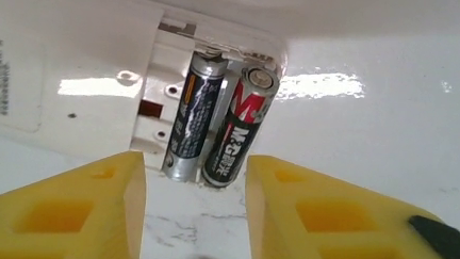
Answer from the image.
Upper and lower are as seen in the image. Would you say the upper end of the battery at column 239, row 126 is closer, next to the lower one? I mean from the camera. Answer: yes
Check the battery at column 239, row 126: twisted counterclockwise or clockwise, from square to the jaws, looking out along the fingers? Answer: clockwise
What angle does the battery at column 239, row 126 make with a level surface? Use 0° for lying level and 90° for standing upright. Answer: 3 degrees
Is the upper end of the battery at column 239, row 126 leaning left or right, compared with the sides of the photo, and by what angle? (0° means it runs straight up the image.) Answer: right by 24 degrees
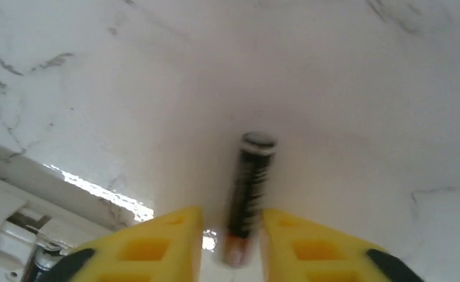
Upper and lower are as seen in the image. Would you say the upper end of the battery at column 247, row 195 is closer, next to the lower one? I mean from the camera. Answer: yes
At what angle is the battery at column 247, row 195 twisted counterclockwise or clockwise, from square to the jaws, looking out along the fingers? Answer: clockwise by 10 degrees
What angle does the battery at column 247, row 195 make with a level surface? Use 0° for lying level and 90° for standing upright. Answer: 2 degrees
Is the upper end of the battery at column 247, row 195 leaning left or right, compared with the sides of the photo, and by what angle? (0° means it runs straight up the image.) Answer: right by 12 degrees
